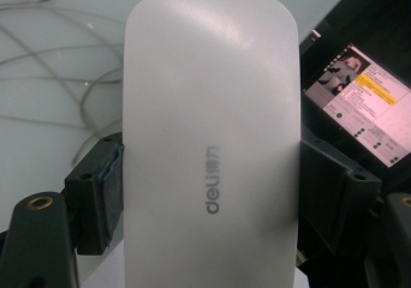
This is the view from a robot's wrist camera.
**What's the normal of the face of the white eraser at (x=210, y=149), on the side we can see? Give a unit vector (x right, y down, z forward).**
x=0.07, y=-0.04, z=-1.00

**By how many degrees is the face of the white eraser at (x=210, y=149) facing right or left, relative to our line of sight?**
Right by 5 degrees.

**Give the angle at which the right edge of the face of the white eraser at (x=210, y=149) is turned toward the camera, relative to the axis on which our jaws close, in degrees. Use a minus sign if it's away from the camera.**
0

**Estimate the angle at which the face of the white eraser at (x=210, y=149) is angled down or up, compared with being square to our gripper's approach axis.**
Up by 20 degrees.

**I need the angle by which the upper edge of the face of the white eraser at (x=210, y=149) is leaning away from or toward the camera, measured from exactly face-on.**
Away from the camera by 1 degree.

